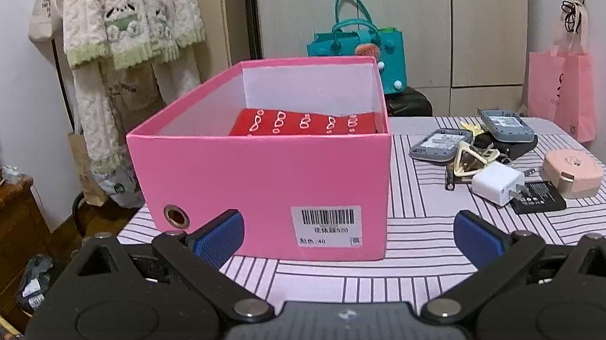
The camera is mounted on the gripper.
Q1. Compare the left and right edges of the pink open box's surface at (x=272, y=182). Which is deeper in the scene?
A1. Left

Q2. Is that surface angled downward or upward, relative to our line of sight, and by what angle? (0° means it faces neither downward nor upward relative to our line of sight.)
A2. 34 degrees down

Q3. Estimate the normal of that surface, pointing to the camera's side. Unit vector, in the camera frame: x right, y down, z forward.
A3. [-0.19, 0.51, -0.84]

